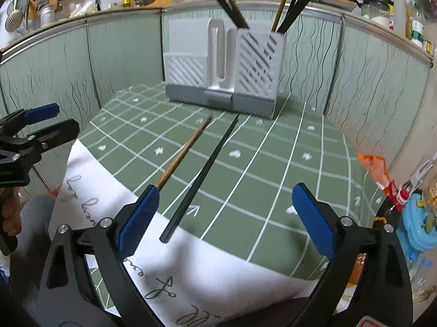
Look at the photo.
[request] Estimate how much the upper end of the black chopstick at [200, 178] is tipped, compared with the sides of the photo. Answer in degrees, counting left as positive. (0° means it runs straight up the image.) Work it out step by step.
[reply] Ends: upper [239, 114]; lower [162, 242]
Result: -31
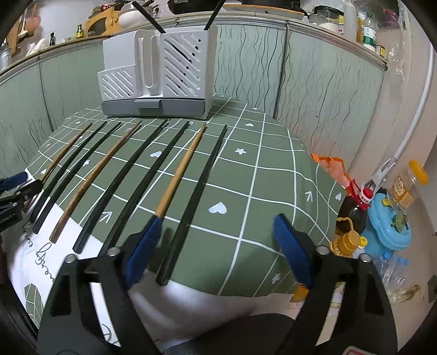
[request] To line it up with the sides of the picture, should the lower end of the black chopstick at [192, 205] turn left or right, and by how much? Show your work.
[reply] Ends: lower [160, 285]; upper [226, 125]
Result: turn it right by 22 degrees
